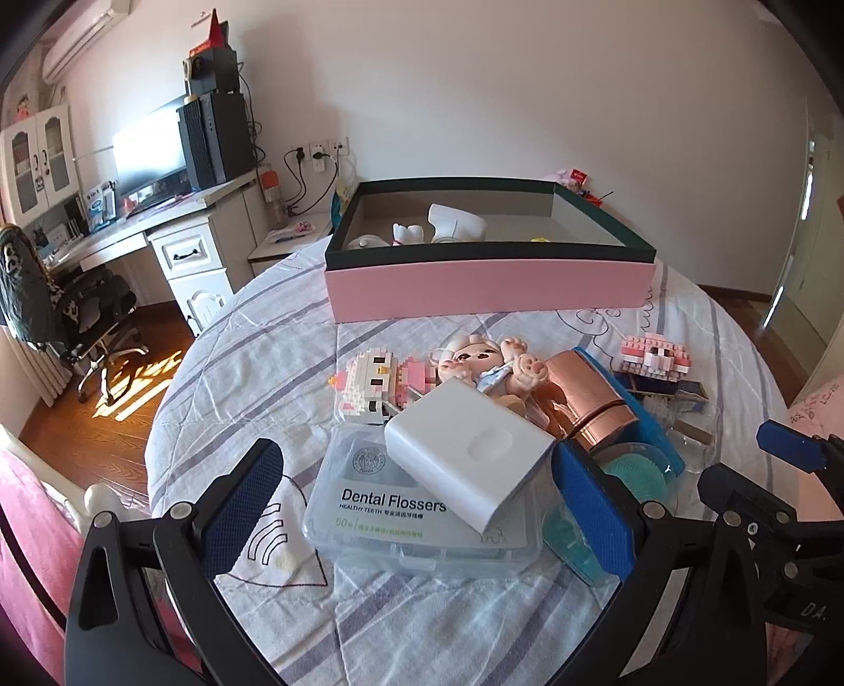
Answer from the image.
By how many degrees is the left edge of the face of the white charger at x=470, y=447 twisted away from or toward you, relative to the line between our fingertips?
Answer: 2 deg away.
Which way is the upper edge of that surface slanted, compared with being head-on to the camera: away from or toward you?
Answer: Away.
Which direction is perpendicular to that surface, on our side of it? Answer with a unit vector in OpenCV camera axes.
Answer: (-0.01, -0.77, -0.63)
